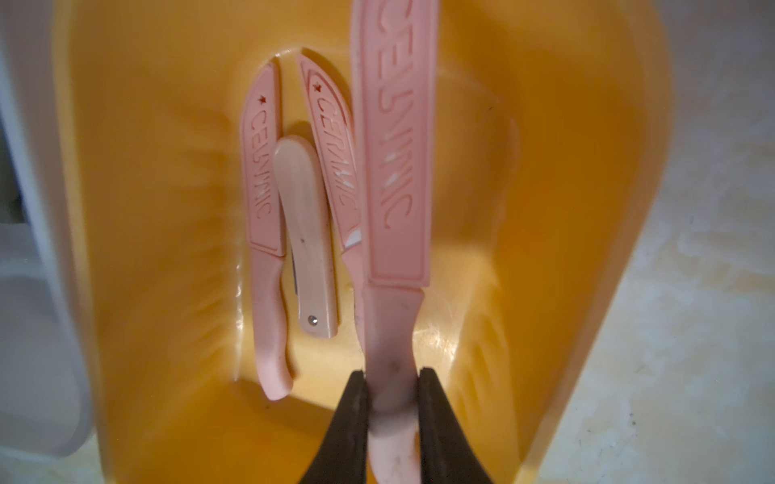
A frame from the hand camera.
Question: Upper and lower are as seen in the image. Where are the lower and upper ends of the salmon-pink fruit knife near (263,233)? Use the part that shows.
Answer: (273,400) and (254,59)

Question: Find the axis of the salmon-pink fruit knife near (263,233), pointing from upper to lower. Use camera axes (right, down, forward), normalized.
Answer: x=-0.05, y=0.97, z=0.24

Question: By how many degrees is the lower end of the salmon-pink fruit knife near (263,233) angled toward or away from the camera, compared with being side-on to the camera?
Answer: Away by 16°.

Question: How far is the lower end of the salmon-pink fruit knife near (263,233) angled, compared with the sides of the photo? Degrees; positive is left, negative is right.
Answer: -3

